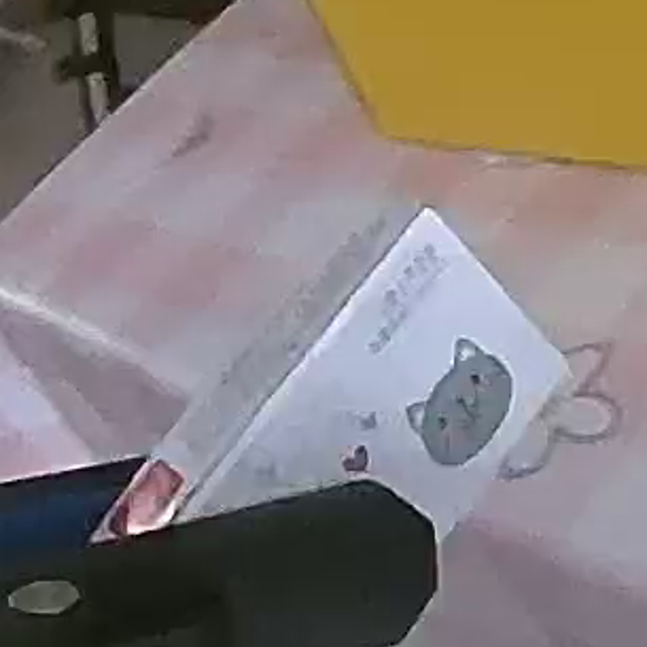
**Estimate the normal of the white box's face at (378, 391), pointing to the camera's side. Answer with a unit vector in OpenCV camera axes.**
[0.50, 0.13, -0.86]

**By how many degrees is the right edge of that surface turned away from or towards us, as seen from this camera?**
32° away.

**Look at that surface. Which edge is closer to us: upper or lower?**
Upper.

